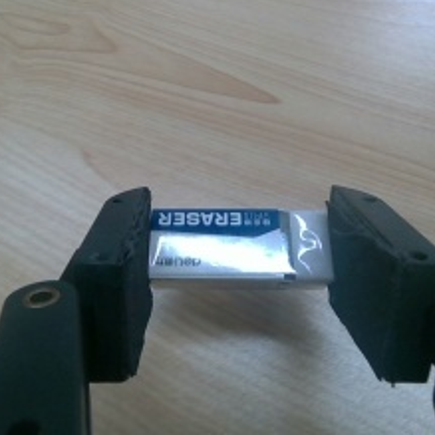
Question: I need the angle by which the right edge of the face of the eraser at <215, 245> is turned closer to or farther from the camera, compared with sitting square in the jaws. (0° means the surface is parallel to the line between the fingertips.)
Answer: 3° closer

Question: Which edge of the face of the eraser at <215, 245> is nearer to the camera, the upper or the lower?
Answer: lower

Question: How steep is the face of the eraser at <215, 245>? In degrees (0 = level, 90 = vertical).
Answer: 4°

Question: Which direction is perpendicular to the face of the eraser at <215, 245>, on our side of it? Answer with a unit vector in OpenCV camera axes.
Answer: x=-0.01, y=-0.35, z=-0.94

